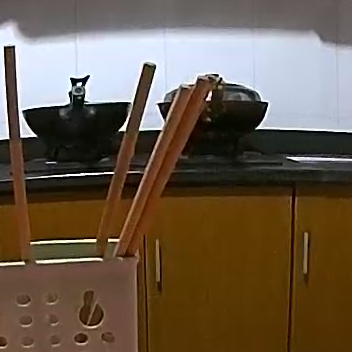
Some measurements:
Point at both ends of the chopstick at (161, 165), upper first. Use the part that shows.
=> (204, 75) and (120, 256)
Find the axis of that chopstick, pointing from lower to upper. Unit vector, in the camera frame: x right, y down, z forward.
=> [0.40, -0.86, -0.30]
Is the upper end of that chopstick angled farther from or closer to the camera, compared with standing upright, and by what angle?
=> Closer by 17°
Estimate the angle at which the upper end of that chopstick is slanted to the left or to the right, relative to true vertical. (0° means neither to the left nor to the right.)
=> Right by 25°
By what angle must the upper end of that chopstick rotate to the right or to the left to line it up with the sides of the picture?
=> Turn it left by 25°
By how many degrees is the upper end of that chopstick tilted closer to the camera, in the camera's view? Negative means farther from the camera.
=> 18
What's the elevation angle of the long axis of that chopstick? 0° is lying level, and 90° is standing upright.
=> 61°
